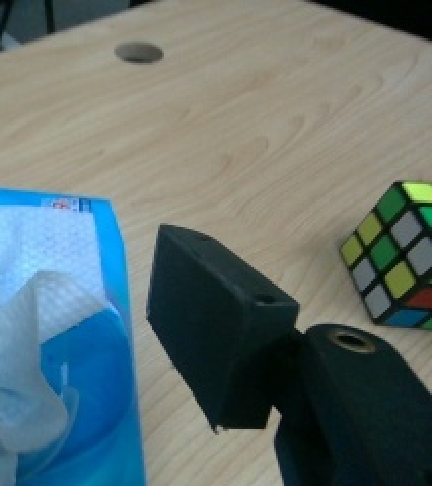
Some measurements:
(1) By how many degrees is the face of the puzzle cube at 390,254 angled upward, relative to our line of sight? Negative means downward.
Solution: 6
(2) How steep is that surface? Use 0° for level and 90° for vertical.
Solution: 88°.
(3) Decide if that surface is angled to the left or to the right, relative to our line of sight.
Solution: To the left.
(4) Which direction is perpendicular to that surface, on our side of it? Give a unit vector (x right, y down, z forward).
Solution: [-0.93, -0.06, -0.37]
